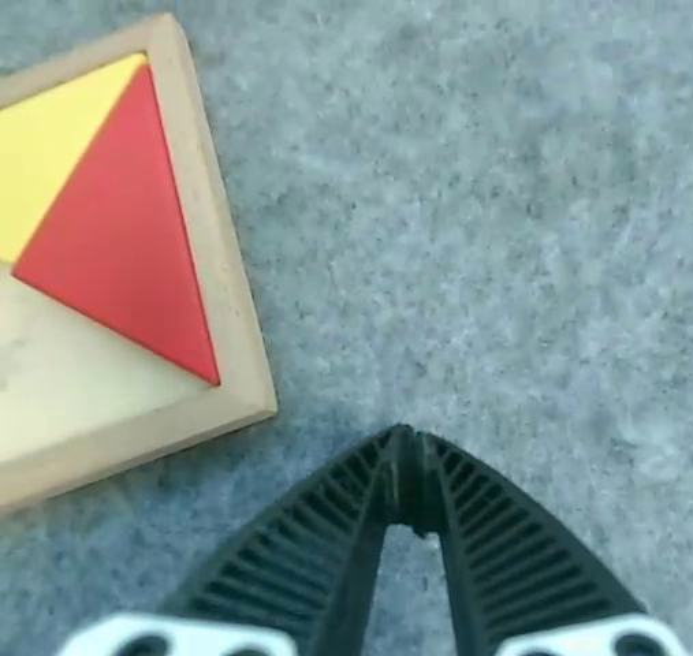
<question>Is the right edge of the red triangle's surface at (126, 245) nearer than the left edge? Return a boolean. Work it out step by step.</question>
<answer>Normal (right, down, forward): (-0.30, -0.24, -0.92)
Result: True</answer>
